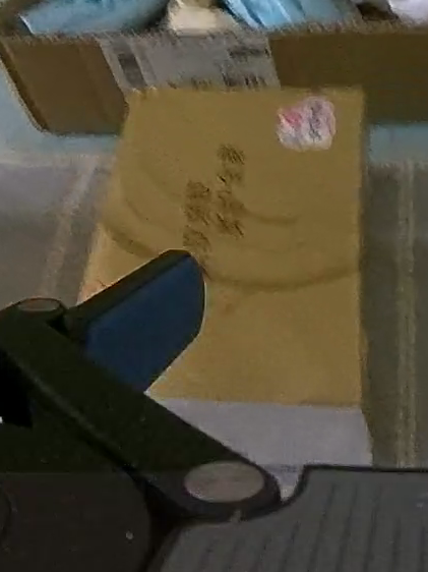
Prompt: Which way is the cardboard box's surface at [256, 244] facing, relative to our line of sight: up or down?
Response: Up

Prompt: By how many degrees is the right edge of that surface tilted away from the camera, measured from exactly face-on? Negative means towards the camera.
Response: -10

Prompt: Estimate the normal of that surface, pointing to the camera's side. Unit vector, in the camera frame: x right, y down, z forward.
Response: (-0.20, -0.50, -0.84)

